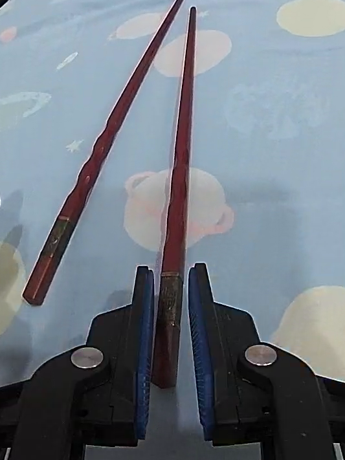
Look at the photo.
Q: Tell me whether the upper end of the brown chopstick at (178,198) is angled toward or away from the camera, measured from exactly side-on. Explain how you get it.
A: Ends: upper (193,7); lower (162,388)
Axis, lower to upper (right, down, forward): [0.07, -0.84, 0.53]
Result: away from the camera
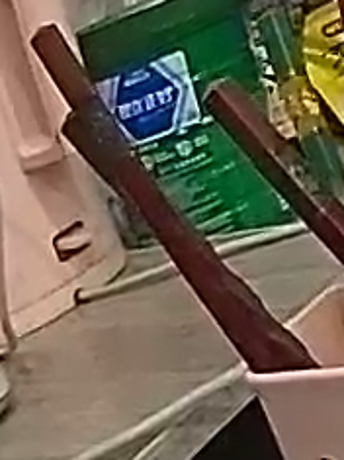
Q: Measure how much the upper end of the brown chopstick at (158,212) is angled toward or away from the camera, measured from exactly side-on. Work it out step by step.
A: Ends: upper (30,34); lower (296,386)
Axis, lower to upper (right, down, forward): [-0.63, -0.76, -0.13]
Result: toward the camera by 7°
